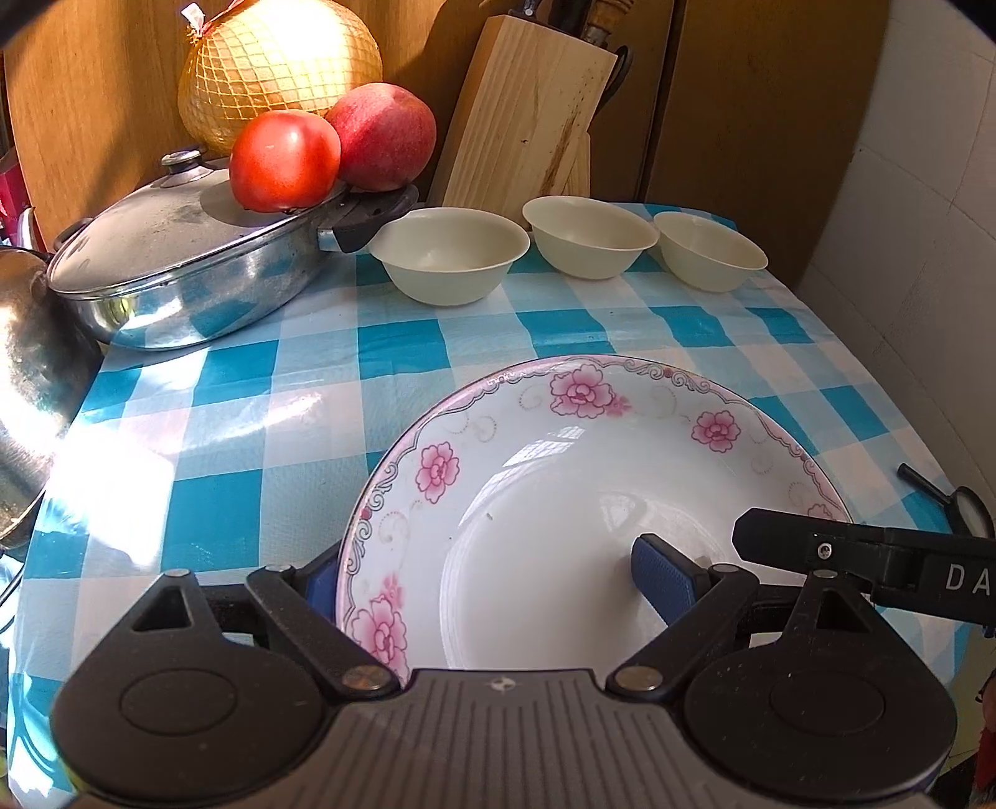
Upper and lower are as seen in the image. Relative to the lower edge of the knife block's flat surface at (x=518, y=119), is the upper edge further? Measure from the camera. No.
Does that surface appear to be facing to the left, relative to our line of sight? No.
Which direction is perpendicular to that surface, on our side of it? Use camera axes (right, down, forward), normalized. [0.23, 0.70, -0.68]
